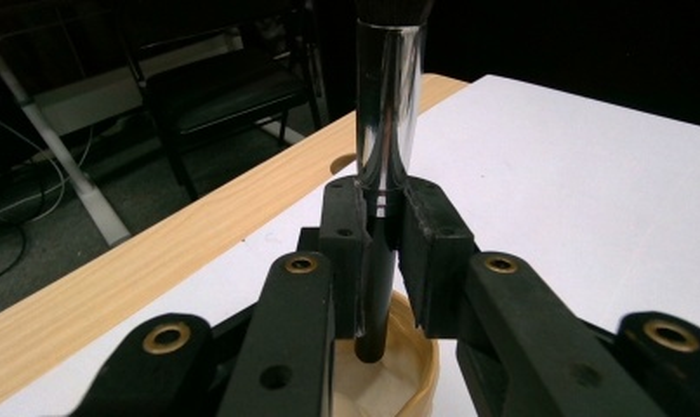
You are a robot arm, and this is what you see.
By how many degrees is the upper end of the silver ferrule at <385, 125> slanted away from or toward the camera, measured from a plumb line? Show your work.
Ends: upper <392, 24>; lower <379, 216>
Axis, lower to upper (right, down, forward): x=0.00, y=-0.79, z=-0.61
Up: x=-0.07, y=-0.74, z=-0.67
Result: 5 degrees away from the camera
